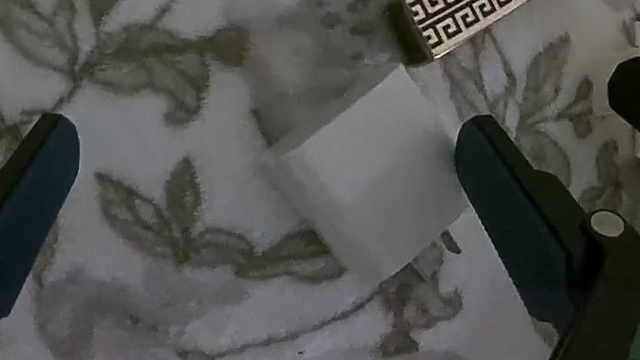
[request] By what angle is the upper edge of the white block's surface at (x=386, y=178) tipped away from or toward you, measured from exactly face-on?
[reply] toward by 7°
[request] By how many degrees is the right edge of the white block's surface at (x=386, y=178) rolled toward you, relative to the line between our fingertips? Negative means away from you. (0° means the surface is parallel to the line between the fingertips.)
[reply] -8
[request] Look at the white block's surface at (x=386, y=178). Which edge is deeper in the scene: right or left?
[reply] right
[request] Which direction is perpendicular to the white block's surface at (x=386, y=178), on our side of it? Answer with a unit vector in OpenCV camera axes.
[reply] x=0.26, y=0.12, z=-0.96
